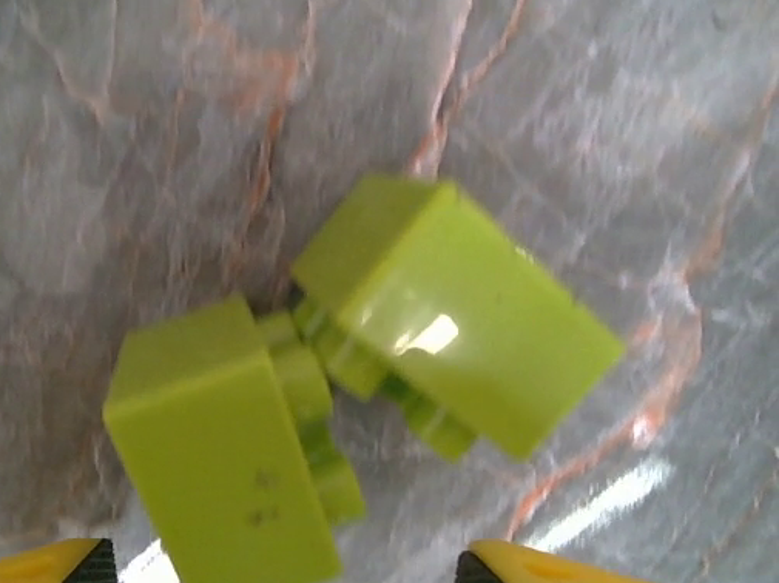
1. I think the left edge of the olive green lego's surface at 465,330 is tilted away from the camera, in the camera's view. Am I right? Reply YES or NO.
NO
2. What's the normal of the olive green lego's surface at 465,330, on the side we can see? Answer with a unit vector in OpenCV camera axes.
(0.32, 0.20, -0.93)
